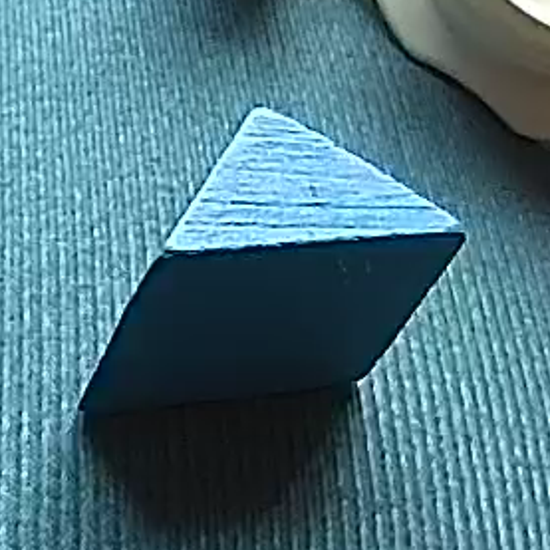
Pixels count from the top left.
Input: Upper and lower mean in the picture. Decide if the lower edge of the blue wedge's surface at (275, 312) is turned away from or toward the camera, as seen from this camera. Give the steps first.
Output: Normal (right, down, forward): (0.33, 0.80, -0.50)
Result: away from the camera
